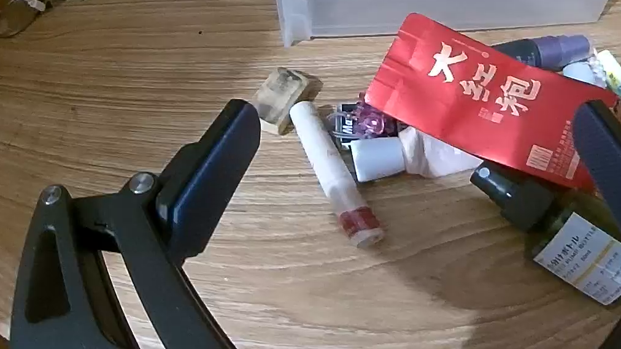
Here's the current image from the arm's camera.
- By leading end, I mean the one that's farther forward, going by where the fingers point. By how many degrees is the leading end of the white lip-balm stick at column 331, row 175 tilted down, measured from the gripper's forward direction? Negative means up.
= -24
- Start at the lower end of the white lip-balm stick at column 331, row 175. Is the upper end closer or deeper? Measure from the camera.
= Deeper.
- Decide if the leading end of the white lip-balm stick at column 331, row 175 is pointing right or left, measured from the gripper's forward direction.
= Left.
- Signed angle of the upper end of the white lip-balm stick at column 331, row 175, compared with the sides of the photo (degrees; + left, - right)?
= 27
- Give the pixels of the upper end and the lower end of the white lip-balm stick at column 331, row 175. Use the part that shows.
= column 297, row 103 and column 370, row 244
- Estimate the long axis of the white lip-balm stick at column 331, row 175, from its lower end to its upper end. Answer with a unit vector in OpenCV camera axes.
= [-0.36, -0.82, 0.44]
